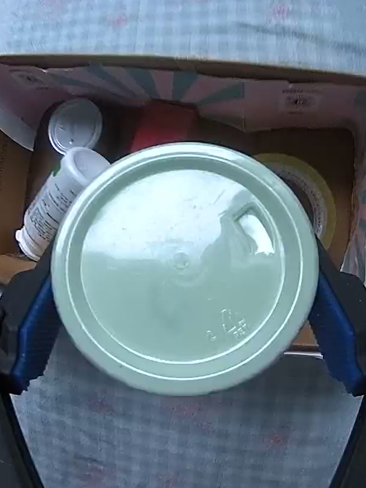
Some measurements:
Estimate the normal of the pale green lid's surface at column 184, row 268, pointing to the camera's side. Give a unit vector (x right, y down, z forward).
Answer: (-0.10, -0.19, -0.98)
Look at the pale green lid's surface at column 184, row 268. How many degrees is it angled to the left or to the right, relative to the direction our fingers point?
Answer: 8° left.
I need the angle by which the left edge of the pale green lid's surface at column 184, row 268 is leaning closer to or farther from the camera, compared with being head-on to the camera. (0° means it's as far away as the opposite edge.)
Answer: 6° farther.
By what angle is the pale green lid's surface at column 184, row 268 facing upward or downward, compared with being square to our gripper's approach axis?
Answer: 42° up.
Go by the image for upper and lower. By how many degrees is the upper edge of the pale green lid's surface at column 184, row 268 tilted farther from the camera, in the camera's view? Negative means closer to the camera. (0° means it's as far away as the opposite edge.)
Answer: 7
